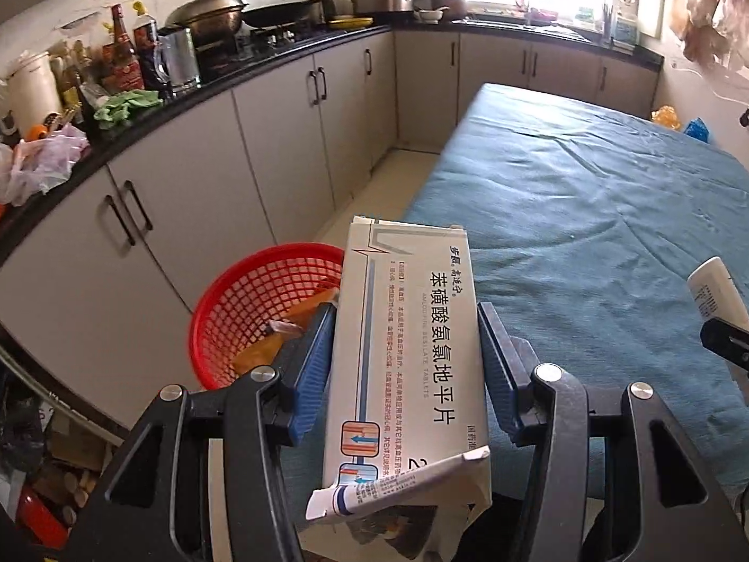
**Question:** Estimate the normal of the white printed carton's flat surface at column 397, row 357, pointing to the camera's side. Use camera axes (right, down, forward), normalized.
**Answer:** x=0.00, y=-0.50, z=-0.87

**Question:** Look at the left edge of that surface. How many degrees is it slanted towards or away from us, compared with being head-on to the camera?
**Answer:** Towards by 3°

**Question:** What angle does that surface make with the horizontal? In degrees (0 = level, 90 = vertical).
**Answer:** 12°

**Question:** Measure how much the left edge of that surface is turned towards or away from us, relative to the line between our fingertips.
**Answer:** Towards by 4°

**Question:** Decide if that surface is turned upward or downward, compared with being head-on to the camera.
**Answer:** Up

